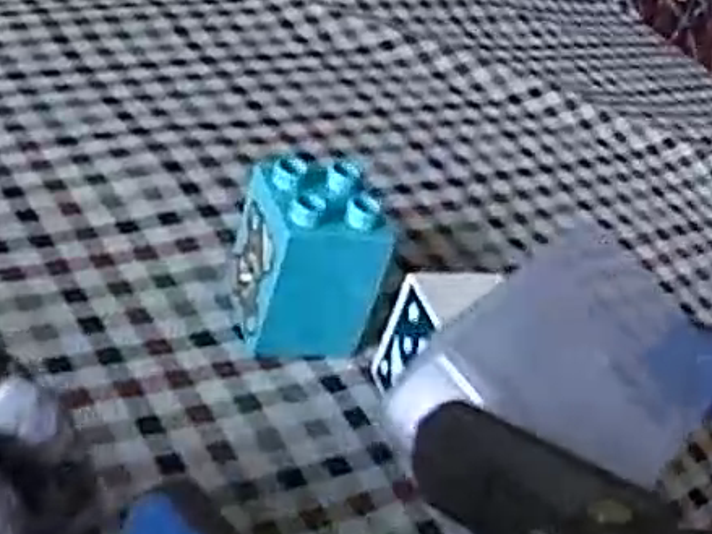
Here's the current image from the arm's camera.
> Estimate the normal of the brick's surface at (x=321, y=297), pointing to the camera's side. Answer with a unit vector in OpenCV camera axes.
x=0.32, y=0.58, z=-0.75
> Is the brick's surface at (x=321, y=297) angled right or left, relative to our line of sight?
Right
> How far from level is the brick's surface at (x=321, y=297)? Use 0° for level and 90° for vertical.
87°
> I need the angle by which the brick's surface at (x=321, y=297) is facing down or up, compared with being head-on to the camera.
39° down
